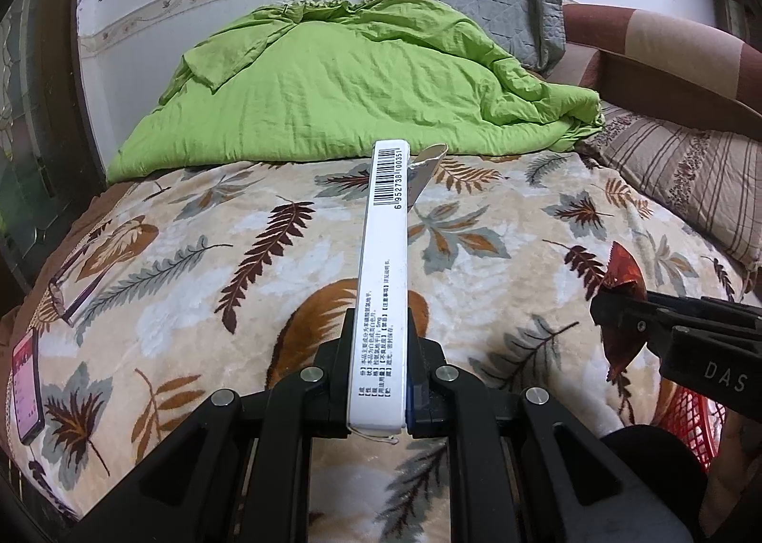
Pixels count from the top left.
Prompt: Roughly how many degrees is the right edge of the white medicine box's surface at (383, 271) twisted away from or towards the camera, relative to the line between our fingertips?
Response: 6 degrees towards

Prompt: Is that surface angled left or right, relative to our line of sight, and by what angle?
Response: 5 degrees left

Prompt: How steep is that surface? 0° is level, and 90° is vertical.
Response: 19 degrees

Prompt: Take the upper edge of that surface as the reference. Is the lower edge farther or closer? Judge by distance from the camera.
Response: closer

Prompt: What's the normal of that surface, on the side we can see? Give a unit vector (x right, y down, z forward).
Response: (-0.08, -0.49, -0.87)

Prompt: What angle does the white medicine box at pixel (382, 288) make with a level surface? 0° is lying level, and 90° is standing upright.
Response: 20 degrees

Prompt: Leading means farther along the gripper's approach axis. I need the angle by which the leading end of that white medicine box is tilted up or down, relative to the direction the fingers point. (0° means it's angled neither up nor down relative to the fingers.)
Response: 40 degrees up

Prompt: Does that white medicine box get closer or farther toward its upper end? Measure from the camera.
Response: farther

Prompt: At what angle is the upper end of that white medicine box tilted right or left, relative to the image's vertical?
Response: 4 degrees right

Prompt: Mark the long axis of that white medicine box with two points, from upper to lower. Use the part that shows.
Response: (391, 139) and (372, 436)

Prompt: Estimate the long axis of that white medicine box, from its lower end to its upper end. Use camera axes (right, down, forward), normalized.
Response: (0.06, -0.88, 0.48)

